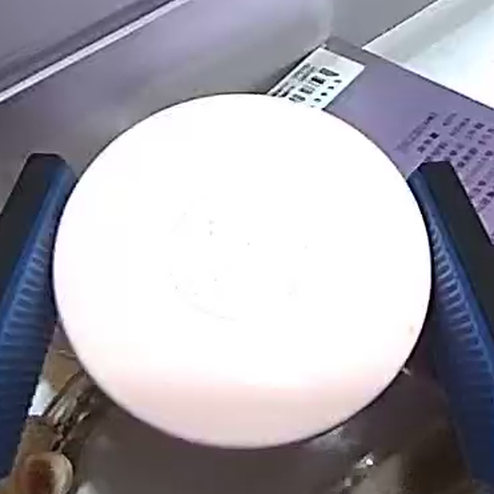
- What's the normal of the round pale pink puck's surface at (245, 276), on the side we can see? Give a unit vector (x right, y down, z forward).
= [0.00, -0.33, -0.95]
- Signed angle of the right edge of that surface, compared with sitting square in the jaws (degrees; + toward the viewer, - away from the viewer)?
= 2
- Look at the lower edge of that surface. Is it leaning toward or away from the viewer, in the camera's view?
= toward
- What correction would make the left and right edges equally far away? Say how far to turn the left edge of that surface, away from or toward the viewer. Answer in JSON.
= {"turn": "none", "degrees": 0}
